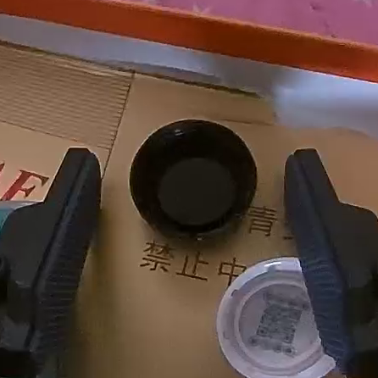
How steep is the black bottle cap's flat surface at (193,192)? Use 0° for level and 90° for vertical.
4°
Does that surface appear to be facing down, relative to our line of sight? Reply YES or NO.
NO
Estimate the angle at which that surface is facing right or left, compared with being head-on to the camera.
6° left
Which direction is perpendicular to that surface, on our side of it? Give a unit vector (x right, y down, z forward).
[-0.11, -0.22, -0.97]
